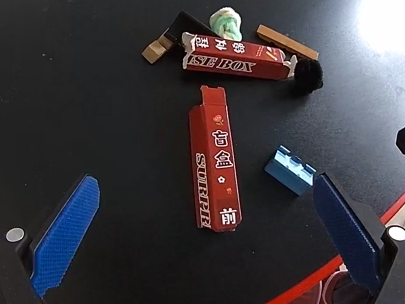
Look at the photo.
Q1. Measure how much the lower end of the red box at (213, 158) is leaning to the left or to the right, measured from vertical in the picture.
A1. Right by 5 deg.

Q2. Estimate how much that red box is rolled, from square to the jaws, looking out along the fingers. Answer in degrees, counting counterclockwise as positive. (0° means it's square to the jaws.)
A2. 6

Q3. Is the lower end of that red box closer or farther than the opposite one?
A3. Closer.

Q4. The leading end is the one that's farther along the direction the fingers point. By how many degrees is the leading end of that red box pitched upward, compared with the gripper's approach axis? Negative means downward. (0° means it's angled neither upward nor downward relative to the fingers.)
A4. 47

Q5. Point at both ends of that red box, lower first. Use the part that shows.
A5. (220, 232) and (207, 85)

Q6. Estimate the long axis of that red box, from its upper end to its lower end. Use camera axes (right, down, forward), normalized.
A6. x=0.07, y=0.95, z=-0.30

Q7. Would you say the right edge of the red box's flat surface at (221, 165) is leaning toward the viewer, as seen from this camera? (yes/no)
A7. No.

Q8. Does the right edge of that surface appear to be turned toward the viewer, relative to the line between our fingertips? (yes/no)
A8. No.

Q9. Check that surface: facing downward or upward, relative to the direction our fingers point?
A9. Up.

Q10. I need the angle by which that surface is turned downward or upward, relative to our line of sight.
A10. Up by 16 deg.

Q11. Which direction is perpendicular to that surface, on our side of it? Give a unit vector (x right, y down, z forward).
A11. x=0.20, y=-0.32, z=-0.93

